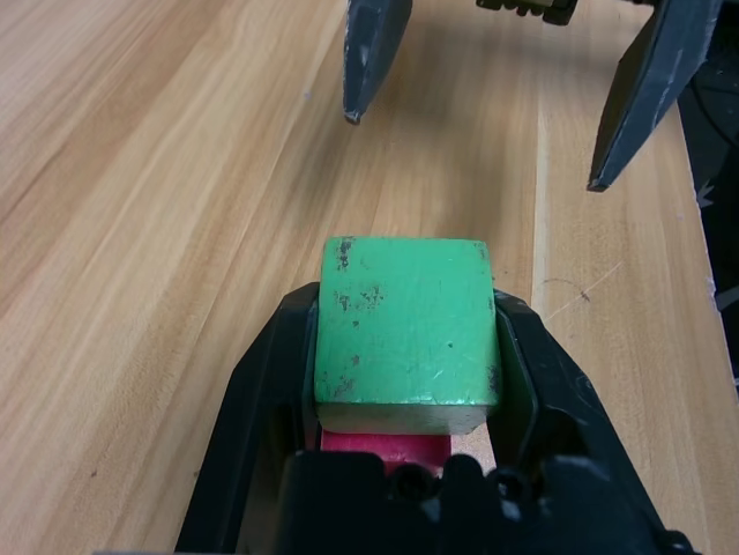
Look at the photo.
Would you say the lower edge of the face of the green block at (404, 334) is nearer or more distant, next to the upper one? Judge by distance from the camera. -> nearer
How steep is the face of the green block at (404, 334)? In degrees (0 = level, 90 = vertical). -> 4°
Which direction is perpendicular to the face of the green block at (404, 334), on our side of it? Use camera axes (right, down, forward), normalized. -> (0.03, -0.47, -0.88)
